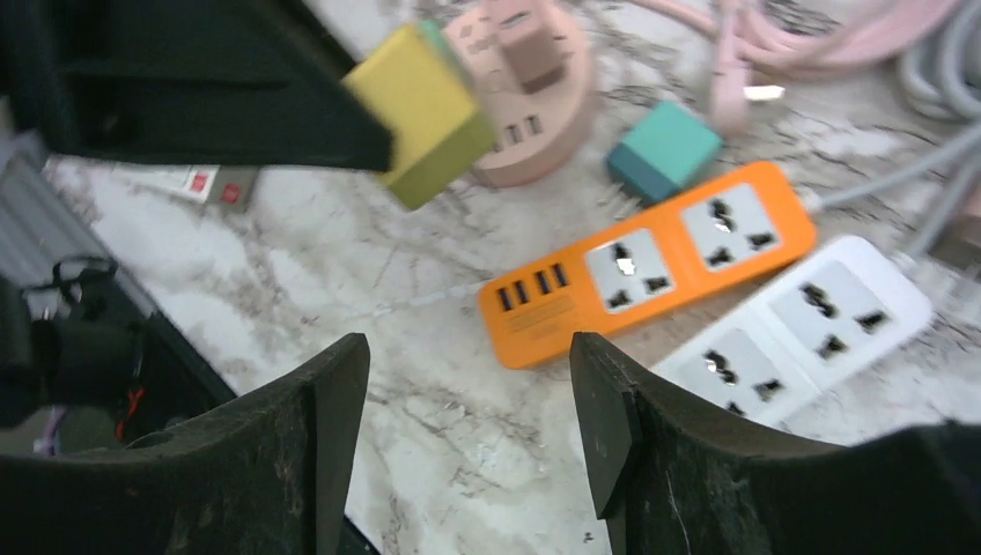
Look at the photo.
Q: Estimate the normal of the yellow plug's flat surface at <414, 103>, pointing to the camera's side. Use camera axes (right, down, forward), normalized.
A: (0.11, 0.44, -0.89)
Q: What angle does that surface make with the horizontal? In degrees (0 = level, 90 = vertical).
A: 45°.
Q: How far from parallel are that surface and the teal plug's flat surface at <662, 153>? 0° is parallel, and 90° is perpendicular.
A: 46°.
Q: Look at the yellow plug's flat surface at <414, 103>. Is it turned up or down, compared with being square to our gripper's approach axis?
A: Up.
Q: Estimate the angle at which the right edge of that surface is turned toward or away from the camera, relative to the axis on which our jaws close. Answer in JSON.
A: {"direction": "away", "degrees": 6}
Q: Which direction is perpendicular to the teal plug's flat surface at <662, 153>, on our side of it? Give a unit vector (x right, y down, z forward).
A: (-0.34, -0.20, -0.92)
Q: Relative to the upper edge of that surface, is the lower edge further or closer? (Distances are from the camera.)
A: Closer.
